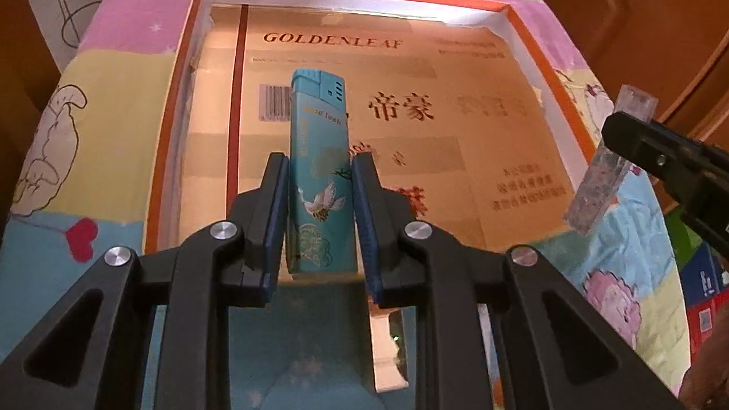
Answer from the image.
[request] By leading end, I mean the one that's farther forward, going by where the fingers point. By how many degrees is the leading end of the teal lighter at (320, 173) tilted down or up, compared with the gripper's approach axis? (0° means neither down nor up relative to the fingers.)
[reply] 37 degrees up
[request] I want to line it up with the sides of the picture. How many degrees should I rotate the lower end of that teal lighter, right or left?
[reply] turn it 1 degree left
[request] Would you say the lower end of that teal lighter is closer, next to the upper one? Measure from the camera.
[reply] yes
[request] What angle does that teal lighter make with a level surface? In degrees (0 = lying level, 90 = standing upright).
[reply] 6 degrees
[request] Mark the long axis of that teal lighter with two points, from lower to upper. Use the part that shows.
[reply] (323, 278) and (317, 68)
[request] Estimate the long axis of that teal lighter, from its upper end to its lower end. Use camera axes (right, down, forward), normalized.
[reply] (0.08, 0.96, -0.26)
